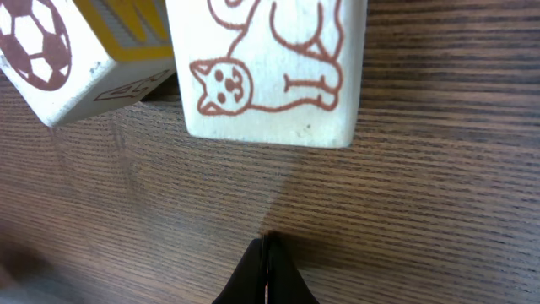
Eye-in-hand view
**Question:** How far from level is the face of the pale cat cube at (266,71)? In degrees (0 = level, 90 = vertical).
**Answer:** 1 deg

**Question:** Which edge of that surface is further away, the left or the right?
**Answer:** Left

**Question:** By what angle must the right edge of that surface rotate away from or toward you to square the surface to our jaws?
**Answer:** Turn it away from me by 18 deg

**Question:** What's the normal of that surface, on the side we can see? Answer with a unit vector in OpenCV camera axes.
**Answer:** x=-0.31, y=0.36, z=-0.88

